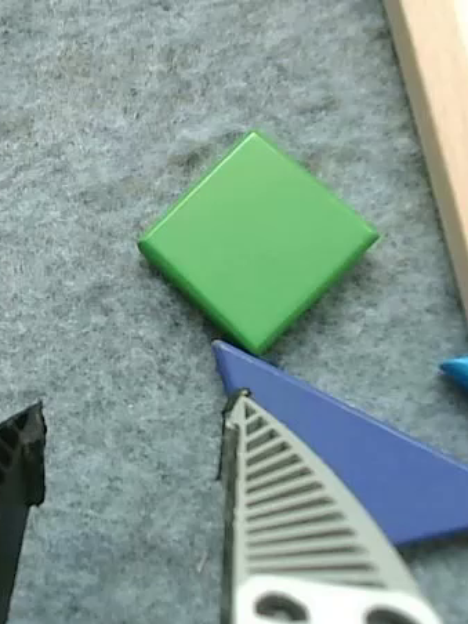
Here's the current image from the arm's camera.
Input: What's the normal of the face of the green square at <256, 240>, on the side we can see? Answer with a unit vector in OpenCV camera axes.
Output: x=0.08, y=-0.17, z=-0.98
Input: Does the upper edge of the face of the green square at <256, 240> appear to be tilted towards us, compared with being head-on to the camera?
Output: no
